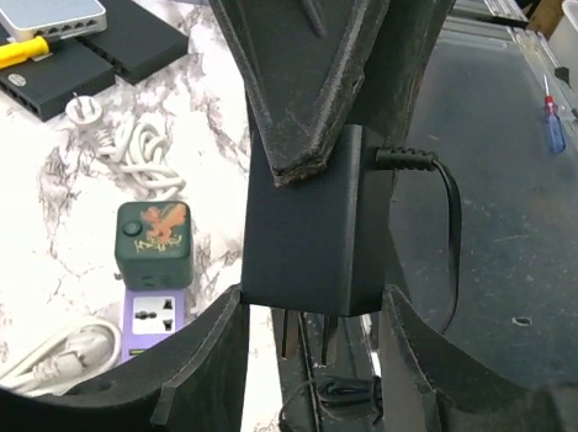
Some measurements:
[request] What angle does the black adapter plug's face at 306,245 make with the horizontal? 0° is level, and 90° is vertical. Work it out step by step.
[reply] Normal (right, down, forward): (-0.43, -0.19, -0.89)
Up: (0.21, -0.57, -0.79)
Result: 44°.
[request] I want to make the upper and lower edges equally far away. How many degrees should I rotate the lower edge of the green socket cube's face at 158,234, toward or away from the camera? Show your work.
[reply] Normal (right, down, forward): (0.14, -0.53, -0.84)
Result: Turn it away from the camera by 30°.
